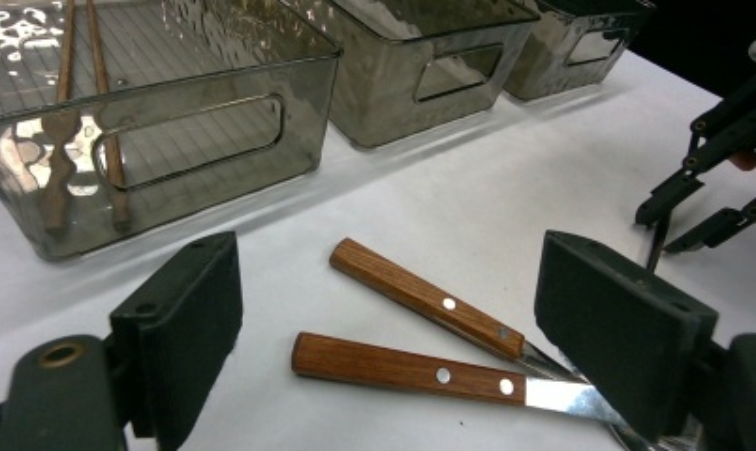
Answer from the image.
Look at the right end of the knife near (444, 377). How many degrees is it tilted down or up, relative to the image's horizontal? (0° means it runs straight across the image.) 9° down
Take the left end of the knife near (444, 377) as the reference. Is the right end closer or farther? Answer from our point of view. farther
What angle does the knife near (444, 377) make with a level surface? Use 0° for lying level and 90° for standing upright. 1°
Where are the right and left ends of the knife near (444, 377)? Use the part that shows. (624, 407) and (293, 351)
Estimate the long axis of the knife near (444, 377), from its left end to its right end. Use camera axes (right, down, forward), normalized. x=0.97, y=0.19, z=0.12
